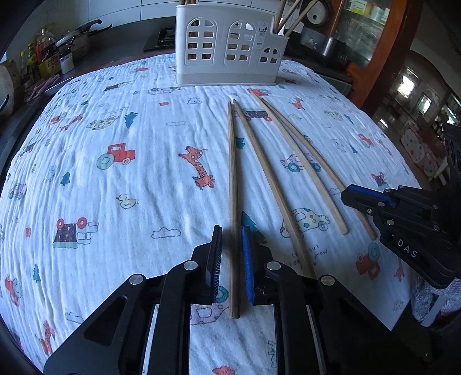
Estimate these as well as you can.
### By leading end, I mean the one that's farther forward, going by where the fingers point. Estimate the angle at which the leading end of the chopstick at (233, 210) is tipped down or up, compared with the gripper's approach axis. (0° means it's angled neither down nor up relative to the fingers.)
Up by 42°

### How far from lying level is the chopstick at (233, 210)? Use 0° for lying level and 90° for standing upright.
1°

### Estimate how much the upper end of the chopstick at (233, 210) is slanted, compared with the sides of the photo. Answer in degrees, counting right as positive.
-1

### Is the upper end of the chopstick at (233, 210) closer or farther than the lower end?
Farther

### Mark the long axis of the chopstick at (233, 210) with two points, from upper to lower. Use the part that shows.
(231, 101) and (235, 318)

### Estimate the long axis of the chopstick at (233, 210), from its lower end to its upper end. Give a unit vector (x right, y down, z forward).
[-0.01, -0.84, 0.54]

